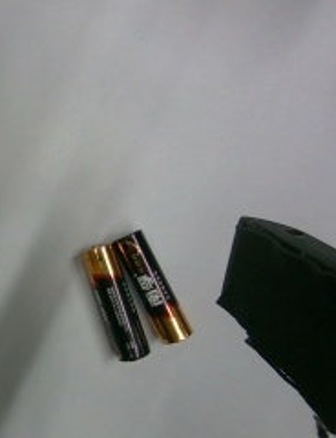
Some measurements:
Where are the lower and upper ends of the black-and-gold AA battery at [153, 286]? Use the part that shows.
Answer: [180, 341] and [127, 236]
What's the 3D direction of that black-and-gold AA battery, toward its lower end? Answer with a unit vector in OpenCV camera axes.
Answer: [0.44, 0.90, 0.05]
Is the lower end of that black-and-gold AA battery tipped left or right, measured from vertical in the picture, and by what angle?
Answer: 27° right
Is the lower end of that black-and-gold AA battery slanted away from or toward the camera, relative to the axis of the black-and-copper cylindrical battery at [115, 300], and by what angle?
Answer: 2° away
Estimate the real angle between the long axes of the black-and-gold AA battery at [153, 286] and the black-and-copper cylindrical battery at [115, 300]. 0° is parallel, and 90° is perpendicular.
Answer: 7°
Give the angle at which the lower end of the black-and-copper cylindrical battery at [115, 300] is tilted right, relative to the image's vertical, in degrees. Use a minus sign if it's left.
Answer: 19
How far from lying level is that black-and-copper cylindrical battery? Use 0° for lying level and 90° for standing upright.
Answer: 1°
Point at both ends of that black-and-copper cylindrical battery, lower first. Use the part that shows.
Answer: [136, 359] and [95, 246]
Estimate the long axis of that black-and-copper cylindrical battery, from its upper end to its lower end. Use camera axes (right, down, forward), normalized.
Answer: [0.33, 0.94, 0.01]
